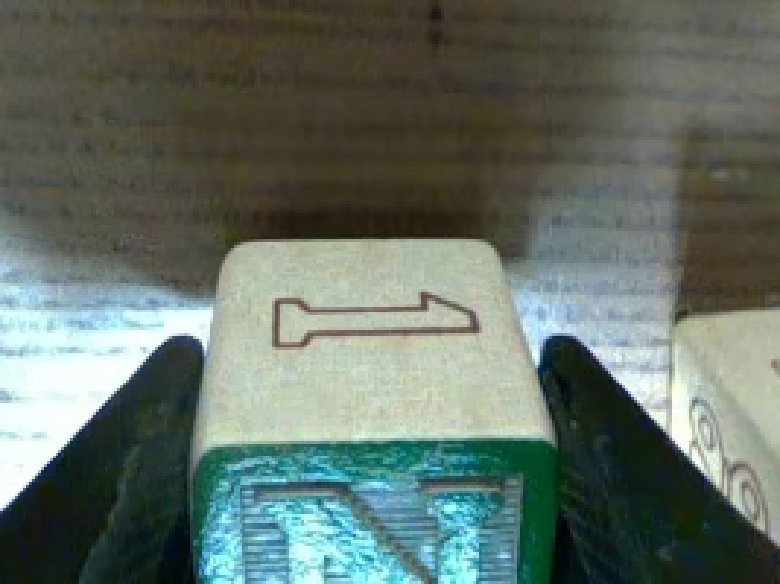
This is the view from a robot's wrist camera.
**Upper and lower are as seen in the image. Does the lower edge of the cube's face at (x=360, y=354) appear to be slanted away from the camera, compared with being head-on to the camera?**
No.

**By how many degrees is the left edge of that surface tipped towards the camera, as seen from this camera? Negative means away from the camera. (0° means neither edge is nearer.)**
1

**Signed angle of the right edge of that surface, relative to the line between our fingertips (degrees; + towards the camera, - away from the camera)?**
0

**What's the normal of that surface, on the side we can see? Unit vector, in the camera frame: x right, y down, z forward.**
x=0.03, y=-0.82, z=-0.58

